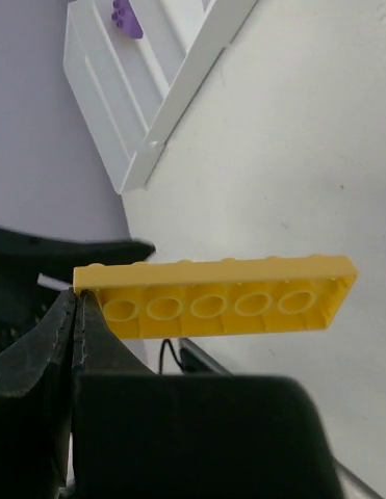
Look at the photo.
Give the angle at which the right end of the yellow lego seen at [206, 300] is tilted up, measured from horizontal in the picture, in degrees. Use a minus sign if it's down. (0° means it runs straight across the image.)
3
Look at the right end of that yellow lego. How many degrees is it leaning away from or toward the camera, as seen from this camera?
away by 15 degrees
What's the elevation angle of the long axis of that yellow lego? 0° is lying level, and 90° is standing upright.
70 degrees
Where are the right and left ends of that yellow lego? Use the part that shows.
[360, 292] and [74, 307]
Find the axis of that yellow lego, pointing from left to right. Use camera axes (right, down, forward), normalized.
(0.97, -0.05, 0.22)
